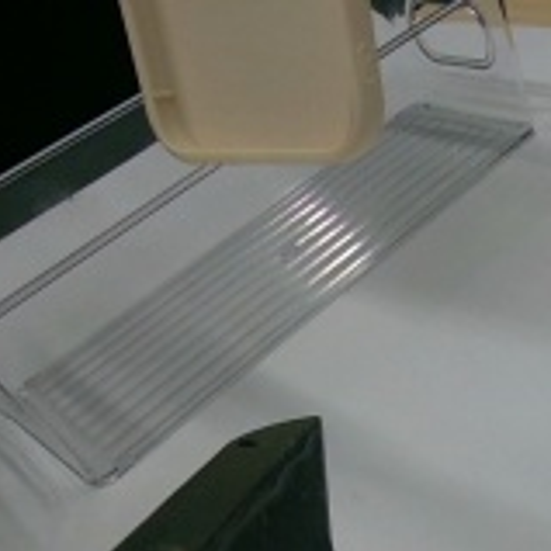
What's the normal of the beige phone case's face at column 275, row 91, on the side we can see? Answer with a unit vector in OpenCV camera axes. [-0.65, 0.20, -0.73]
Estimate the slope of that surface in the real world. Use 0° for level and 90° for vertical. 61°
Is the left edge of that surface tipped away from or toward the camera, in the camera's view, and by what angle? away by 40°
